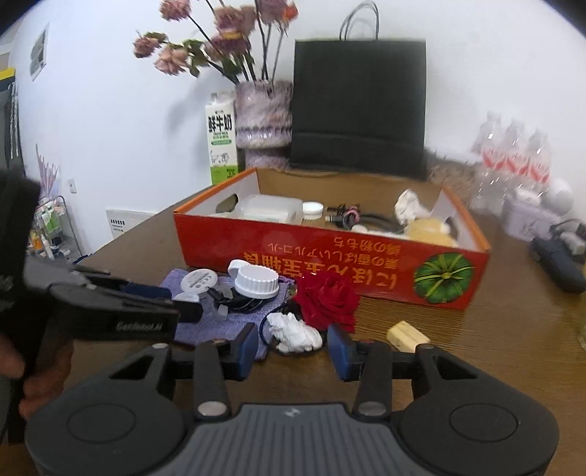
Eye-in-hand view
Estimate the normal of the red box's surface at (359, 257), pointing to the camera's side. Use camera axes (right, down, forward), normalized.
[-0.29, 0.47, -0.83]
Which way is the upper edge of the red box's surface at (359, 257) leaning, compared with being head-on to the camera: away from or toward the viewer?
toward the viewer
